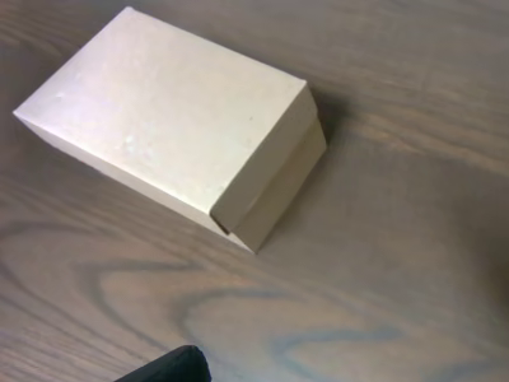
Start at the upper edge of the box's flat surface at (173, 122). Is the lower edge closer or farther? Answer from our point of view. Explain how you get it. Normal (right, down, forward): x=-0.31, y=-0.46, z=-0.83
Result: Closer.
